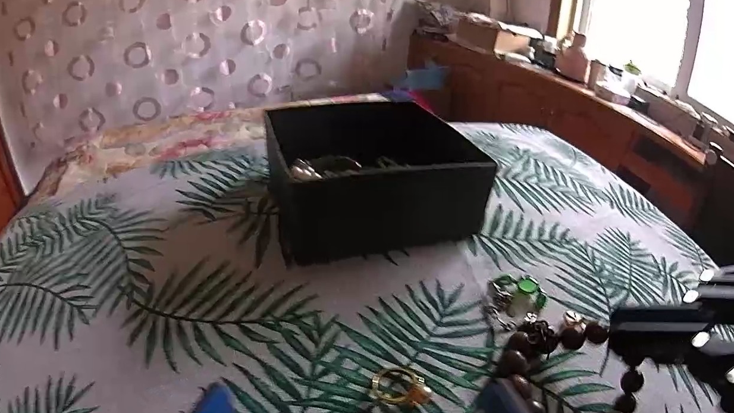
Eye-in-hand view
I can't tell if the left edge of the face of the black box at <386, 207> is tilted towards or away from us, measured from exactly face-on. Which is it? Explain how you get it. Normal (right, down, forward): [0.33, 0.54, -0.78]
Result: towards
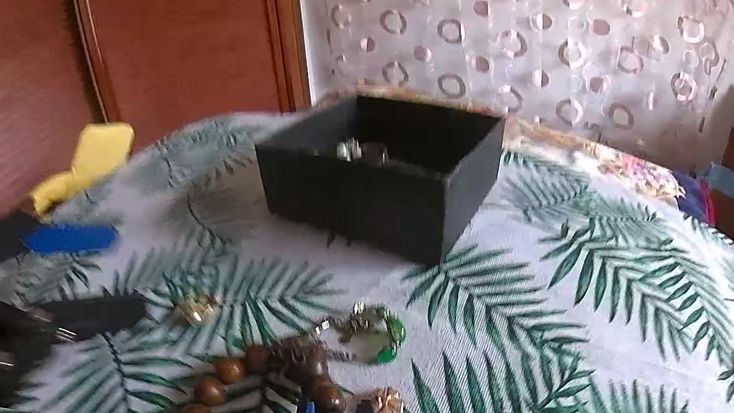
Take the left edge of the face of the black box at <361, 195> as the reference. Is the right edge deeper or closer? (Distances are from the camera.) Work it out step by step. Normal (right, down, forward): [-0.51, 0.48, -0.71]
Result: closer
